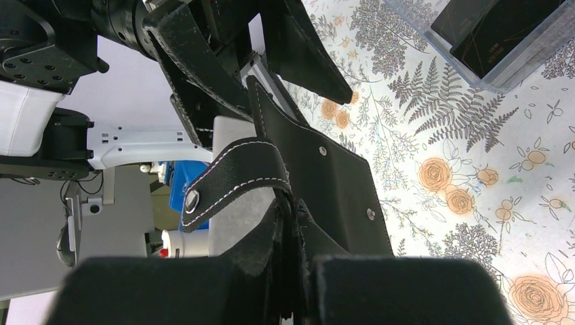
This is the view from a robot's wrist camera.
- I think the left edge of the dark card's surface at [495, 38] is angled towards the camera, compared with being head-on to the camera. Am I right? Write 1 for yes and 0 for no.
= 0
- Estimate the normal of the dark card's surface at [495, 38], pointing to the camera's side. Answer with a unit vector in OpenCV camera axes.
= [-0.83, -0.02, -0.55]
